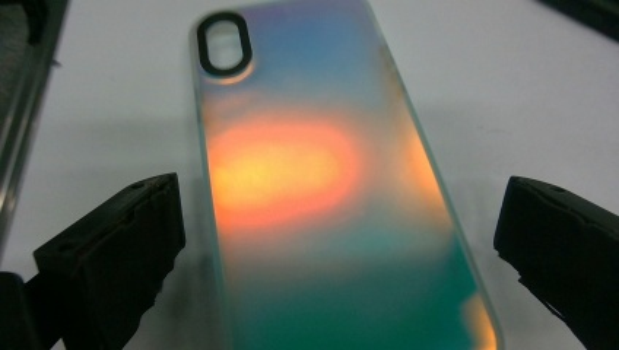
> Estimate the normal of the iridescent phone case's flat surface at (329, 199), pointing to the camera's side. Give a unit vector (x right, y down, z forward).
[0.02, -0.34, -0.94]
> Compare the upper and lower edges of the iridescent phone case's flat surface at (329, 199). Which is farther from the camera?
upper
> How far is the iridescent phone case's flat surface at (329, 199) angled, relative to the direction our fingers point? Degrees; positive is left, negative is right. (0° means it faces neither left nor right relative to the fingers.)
-1
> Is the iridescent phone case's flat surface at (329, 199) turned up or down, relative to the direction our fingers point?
up
